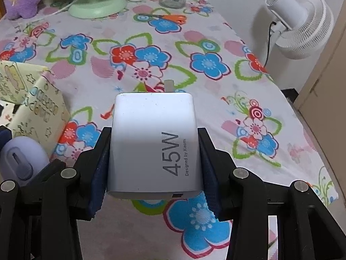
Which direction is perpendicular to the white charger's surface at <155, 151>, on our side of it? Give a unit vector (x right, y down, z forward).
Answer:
x=0.03, y=-0.42, z=-0.91
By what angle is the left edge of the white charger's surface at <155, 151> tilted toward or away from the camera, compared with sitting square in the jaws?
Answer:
3° away
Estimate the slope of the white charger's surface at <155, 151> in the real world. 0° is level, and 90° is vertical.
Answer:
10°
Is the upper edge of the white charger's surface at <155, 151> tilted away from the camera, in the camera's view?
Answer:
yes
